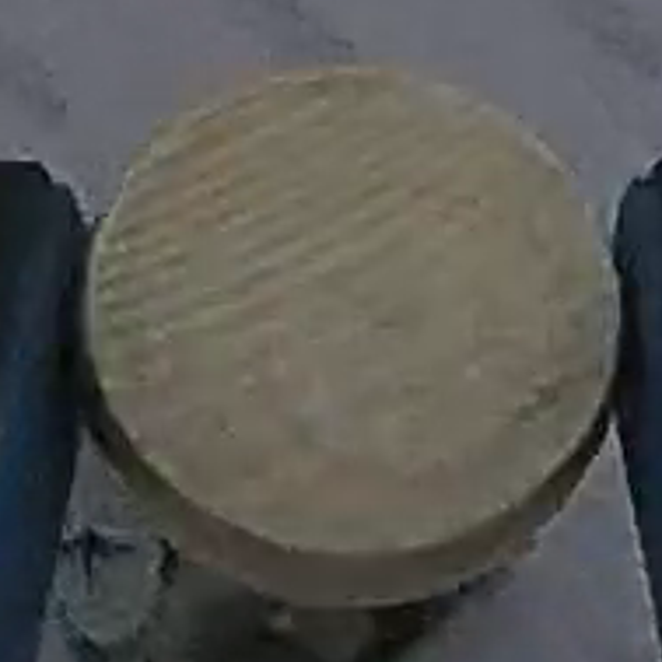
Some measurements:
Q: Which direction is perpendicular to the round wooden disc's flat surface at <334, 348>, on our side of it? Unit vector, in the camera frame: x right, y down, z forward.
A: (0.03, -0.34, -0.94)
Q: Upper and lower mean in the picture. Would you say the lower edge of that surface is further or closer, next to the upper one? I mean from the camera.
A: Closer.
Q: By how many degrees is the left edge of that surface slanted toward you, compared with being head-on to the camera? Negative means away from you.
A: 2
